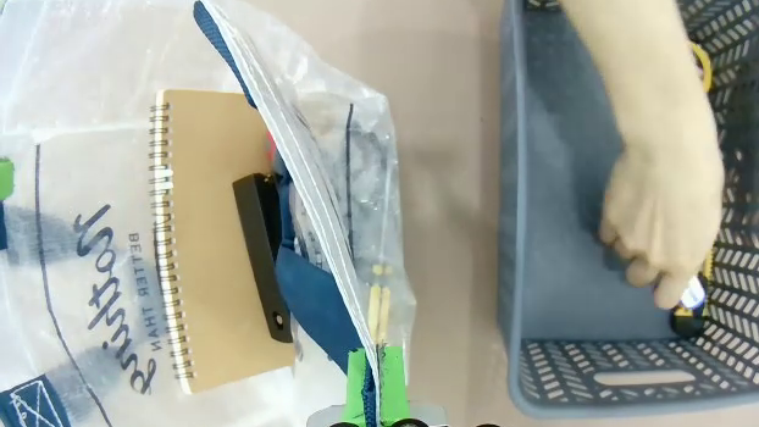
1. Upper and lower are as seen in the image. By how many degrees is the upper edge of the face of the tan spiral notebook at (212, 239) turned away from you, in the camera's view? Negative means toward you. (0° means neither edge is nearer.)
1
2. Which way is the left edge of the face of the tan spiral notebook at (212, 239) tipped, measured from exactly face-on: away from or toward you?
toward
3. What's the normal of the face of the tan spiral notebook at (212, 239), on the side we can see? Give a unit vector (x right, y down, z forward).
x=0.67, y=-0.05, z=-0.74
